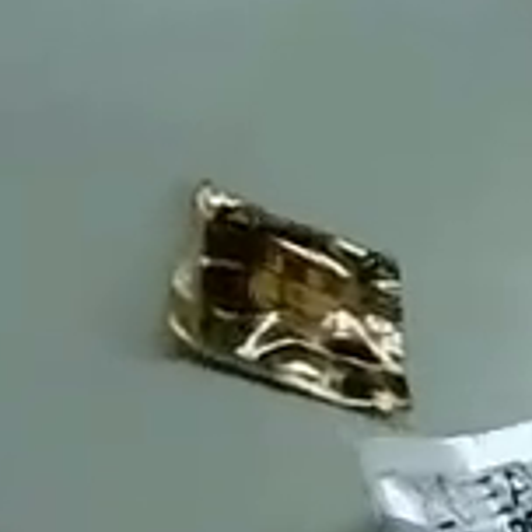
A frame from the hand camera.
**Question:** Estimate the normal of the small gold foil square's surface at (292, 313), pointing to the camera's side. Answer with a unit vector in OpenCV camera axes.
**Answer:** (0.39, -0.70, -0.60)

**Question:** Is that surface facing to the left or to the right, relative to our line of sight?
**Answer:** right

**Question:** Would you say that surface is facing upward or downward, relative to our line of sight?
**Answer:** up

